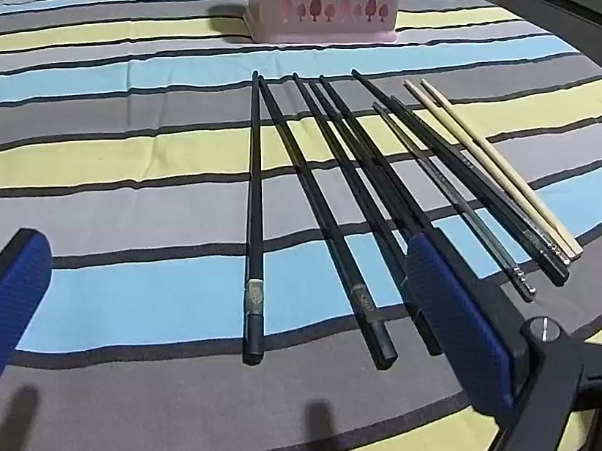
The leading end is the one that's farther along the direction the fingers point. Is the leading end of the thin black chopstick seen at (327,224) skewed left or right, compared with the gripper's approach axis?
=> Left
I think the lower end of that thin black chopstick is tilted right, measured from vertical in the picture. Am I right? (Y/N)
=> Y
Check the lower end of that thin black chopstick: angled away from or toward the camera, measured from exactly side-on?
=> Toward
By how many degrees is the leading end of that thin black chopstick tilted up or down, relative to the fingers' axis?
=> 15° up
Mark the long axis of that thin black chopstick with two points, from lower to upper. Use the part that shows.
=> (389,367) and (260,81)
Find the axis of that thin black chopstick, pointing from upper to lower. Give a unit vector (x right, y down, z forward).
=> [0.28, 0.70, -0.65]
